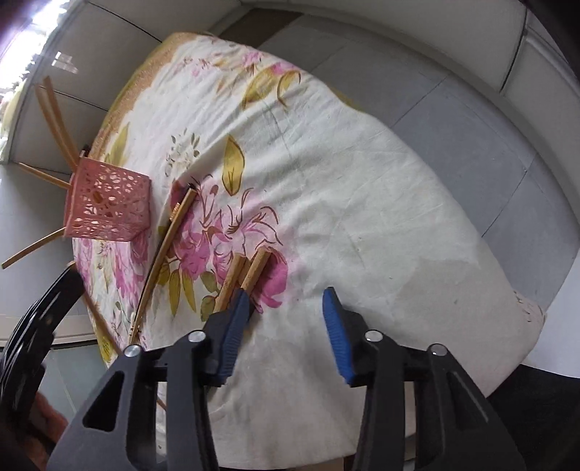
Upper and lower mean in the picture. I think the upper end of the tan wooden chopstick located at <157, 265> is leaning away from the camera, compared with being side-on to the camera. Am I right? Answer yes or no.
no
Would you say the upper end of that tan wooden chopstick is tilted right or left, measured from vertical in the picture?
right
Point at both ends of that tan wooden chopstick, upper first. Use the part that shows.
<193, 189> and <131, 344>
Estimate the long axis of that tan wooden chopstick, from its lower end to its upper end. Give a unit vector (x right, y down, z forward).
[0.57, -0.80, -0.19]
